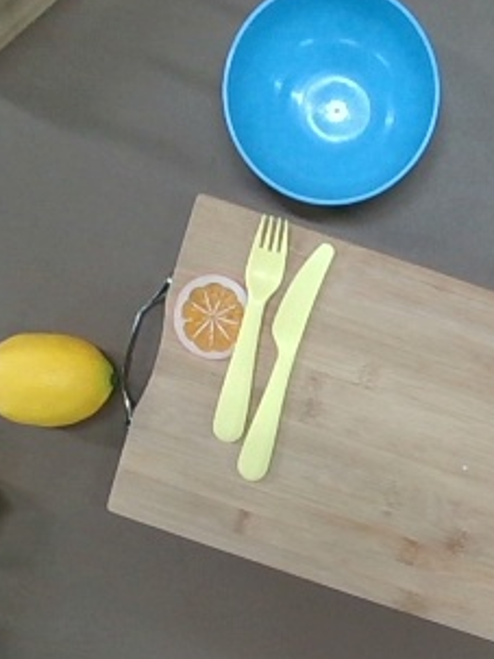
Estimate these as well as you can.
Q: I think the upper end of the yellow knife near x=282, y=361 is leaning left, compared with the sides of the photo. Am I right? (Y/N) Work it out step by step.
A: Ends: upper x=316, y=240; lower x=250, y=480
Result: N
